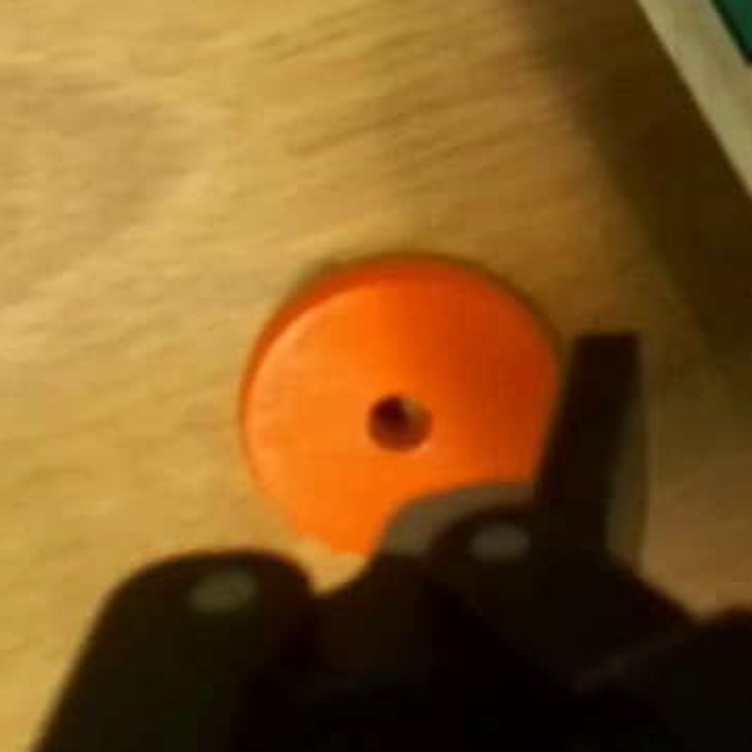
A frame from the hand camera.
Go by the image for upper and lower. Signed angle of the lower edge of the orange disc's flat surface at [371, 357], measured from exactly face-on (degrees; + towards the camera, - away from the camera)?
-19
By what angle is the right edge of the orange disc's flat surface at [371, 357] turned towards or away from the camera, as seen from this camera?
3 deg towards
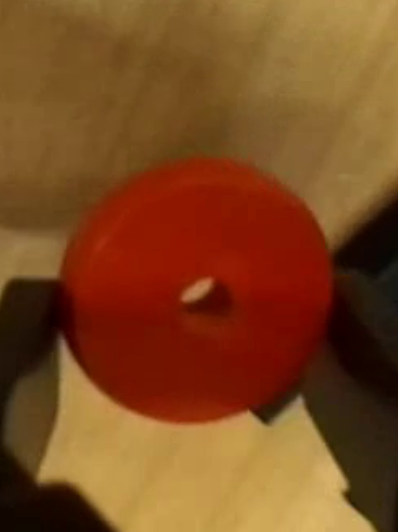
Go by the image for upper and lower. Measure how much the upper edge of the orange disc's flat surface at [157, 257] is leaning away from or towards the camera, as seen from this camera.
15 deg towards
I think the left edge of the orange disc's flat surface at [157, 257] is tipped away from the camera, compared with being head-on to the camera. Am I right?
no
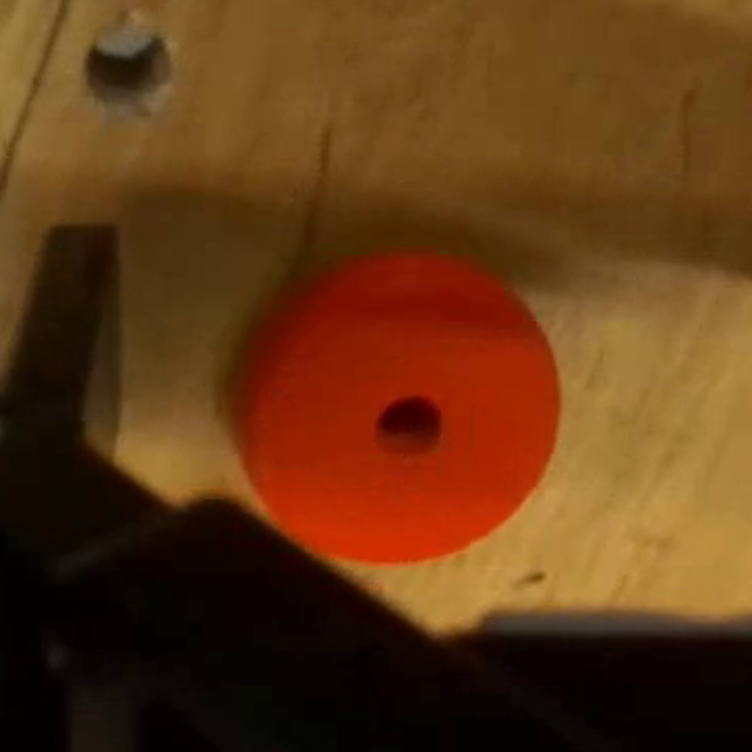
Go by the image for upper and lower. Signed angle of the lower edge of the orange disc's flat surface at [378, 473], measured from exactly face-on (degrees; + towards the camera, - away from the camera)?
-33
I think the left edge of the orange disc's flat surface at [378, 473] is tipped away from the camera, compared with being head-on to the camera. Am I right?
no
